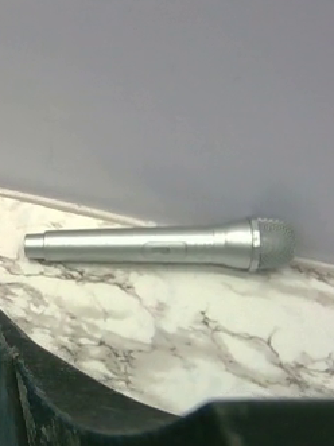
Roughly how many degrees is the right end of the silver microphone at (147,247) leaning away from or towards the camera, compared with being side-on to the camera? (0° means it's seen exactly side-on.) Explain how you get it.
Ends: right (294,246); left (24,247)
Axis, left to right (right, down, forward): x=1.00, y=-0.01, z=0.04
Result: 0 degrees
